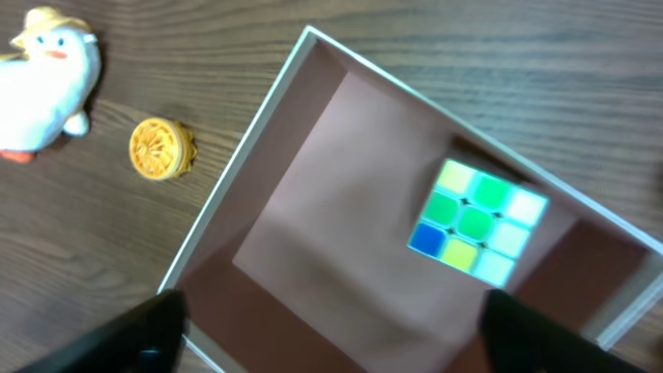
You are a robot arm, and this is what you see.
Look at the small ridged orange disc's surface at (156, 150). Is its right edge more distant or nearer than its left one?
Nearer
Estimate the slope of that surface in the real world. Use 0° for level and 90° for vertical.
1°
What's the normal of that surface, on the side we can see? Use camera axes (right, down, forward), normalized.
(-0.25, 0.08, -0.96)
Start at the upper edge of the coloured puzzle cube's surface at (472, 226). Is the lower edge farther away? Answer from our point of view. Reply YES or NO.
YES
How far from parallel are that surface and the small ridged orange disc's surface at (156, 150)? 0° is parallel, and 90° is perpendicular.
1°
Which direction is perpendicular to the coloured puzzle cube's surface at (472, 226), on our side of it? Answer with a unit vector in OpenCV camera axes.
(-0.26, 0.10, -0.96)
